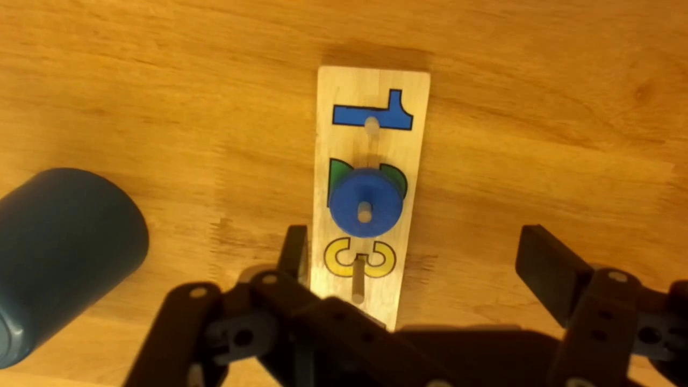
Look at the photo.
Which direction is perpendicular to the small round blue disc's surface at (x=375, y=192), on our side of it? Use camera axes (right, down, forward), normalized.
[-0.04, 0.36, -0.93]
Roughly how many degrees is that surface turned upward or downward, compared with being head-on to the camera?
Downward by 21°.
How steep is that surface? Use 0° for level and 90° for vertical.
1°.
